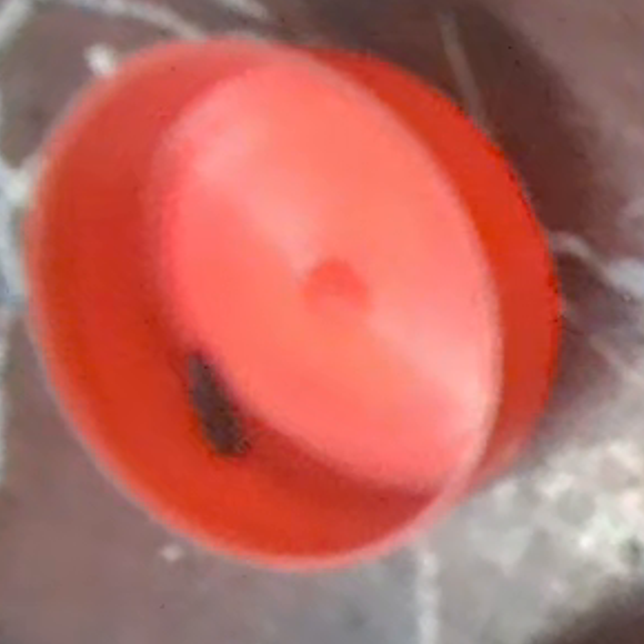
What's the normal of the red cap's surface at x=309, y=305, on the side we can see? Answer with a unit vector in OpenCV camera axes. x=-0.59, y=0.26, z=-0.76
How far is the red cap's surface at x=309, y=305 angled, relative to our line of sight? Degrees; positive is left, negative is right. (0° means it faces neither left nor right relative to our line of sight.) 38
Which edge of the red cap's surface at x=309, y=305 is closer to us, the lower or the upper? upper
